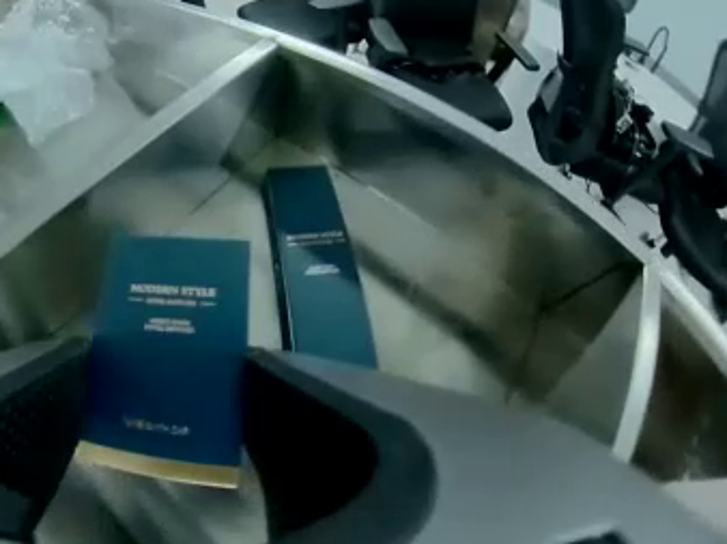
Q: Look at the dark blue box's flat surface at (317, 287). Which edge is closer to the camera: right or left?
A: left
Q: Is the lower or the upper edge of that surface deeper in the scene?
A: upper
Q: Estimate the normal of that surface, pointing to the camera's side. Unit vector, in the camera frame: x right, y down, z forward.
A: (0.32, -0.28, -0.90)
